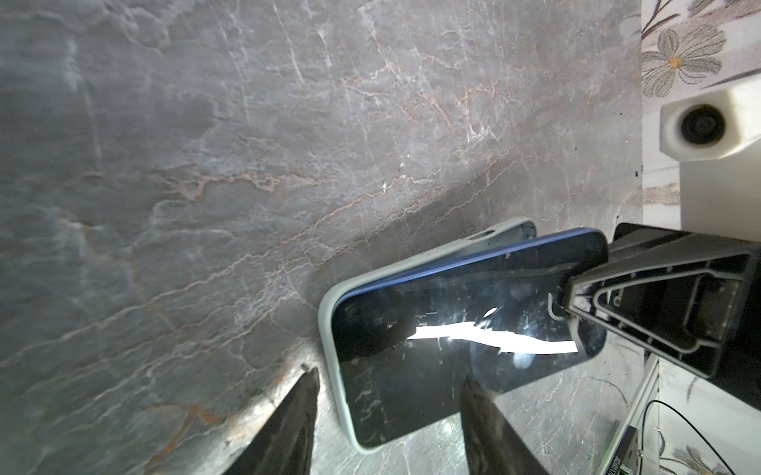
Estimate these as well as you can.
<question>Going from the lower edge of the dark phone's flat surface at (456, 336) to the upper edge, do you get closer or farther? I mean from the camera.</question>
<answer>closer</answer>
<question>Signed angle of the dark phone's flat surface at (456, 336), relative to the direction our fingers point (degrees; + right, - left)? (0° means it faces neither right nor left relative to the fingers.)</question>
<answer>17</answer>
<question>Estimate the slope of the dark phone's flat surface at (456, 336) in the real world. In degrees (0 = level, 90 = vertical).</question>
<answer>20°</answer>
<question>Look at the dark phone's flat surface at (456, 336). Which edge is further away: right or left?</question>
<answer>the right edge</answer>
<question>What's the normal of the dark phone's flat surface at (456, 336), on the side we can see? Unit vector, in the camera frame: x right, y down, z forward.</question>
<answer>x=0.27, y=0.18, z=-0.95</answer>
